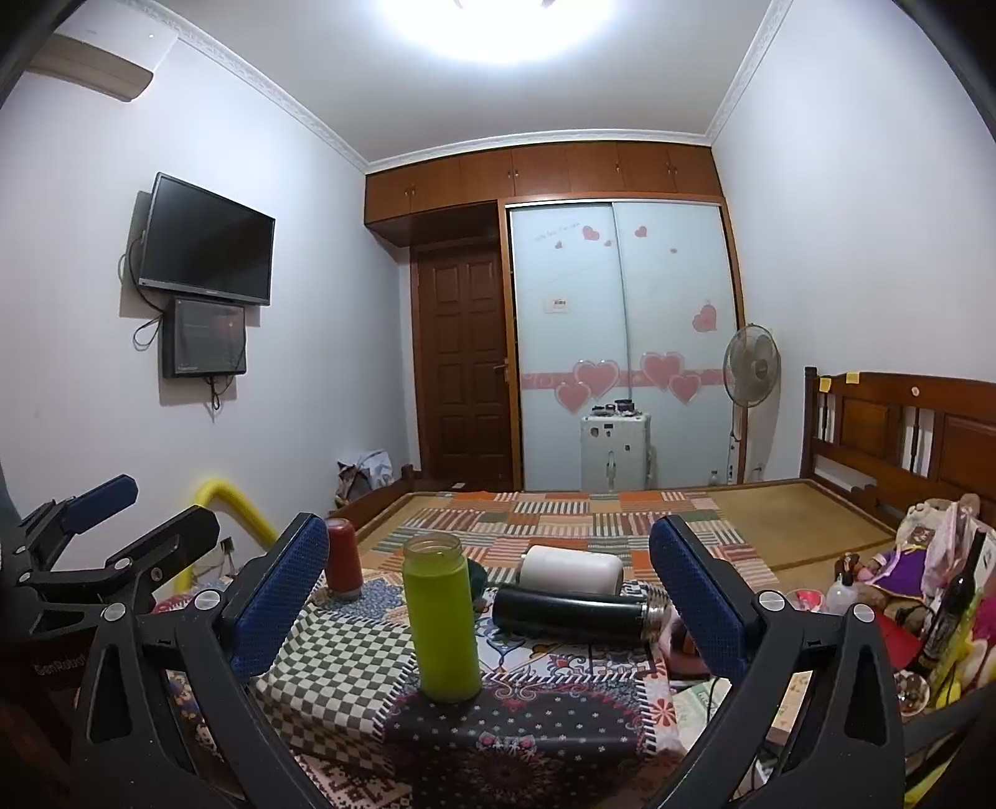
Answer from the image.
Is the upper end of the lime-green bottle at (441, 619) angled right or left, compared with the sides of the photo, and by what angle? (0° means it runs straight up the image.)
8 degrees left

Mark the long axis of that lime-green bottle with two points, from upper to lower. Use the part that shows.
(431, 534) and (453, 702)

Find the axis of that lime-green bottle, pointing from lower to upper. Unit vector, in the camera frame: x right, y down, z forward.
(-0.06, -1.00, 0.01)

